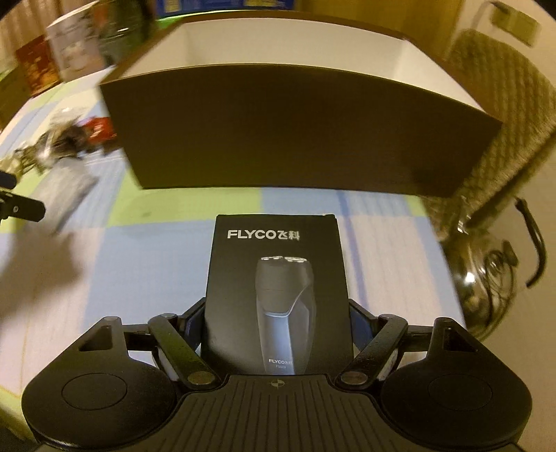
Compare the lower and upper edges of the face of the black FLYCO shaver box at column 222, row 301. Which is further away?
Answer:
upper
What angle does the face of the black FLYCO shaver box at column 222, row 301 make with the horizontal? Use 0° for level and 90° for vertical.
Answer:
4°
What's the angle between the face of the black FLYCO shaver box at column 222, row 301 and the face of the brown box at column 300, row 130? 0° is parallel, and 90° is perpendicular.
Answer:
90°
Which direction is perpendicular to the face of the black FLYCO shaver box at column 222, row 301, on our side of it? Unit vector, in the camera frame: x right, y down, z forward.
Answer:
x=-0.01, y=-0.54, z=-0.84
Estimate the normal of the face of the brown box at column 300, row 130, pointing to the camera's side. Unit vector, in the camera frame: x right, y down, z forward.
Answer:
x=0.02, y=0.84, z=-0.55
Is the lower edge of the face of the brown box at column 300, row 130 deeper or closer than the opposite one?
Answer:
deeper
